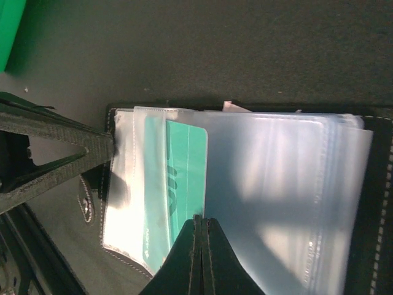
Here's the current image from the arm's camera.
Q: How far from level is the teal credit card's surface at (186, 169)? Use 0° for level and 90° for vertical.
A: 4°
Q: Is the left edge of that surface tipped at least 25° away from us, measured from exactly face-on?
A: yes
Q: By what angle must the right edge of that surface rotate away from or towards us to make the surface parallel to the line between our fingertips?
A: turn it 37° away from us
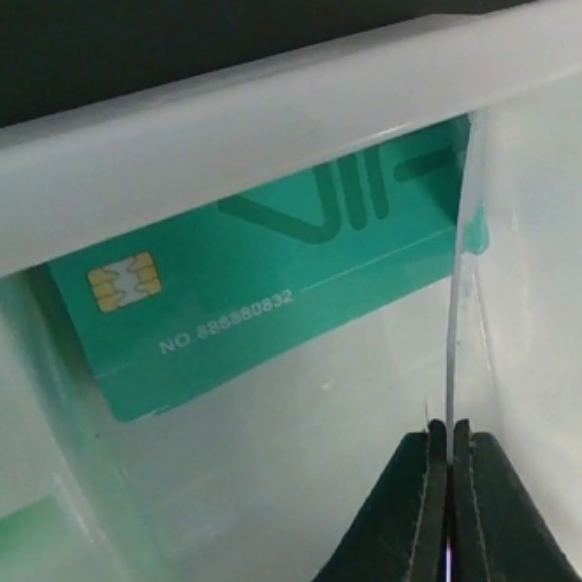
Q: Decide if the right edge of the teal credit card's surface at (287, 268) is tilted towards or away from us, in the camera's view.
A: away
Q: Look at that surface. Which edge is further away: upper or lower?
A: lower
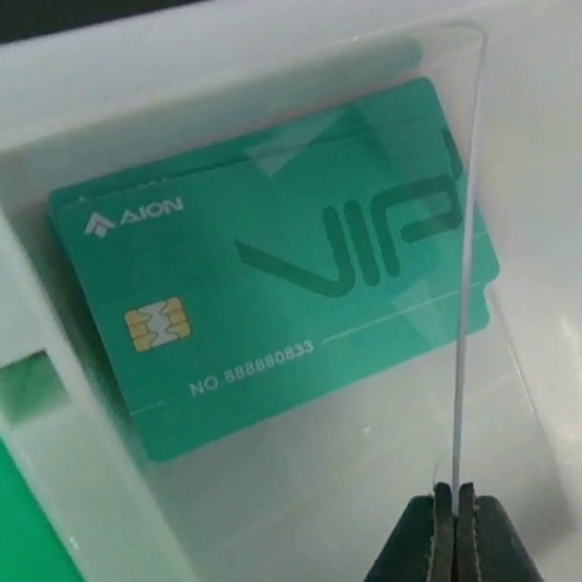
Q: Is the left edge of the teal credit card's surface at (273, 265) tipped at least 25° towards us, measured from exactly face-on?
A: no
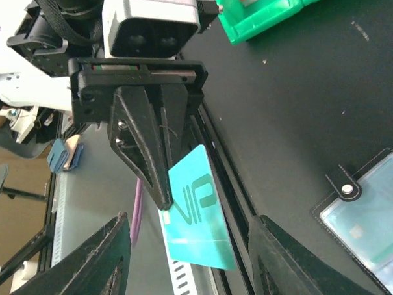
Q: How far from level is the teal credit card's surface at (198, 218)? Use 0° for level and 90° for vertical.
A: 30°
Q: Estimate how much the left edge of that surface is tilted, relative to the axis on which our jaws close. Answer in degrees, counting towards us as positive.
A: -62
